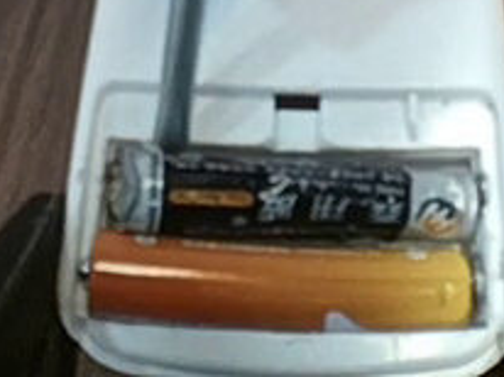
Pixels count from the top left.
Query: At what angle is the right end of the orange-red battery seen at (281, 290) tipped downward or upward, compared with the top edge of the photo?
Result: down by 3 degrees
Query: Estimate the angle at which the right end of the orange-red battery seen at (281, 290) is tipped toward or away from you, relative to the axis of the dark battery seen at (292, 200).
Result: away by 2 degrees
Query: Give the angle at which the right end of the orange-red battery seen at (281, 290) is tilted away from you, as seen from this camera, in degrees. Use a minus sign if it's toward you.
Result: 3
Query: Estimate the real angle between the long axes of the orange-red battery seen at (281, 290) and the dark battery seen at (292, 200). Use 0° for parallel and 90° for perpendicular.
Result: 3 degrees
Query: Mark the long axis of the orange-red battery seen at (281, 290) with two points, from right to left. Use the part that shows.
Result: (473, 294) and (89, 271)
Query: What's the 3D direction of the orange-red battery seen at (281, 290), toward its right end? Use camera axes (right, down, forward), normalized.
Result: (1.00, 0.08, 0.01)
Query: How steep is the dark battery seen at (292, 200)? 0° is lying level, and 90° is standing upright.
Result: 24 degrees
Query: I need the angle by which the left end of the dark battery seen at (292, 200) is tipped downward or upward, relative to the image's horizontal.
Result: up by 1 degree
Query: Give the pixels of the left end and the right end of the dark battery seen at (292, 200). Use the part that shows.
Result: (105, 190) and (480, 197)
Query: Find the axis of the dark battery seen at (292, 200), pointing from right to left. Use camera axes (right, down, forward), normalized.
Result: (-1.00, -0.03, 0.01)
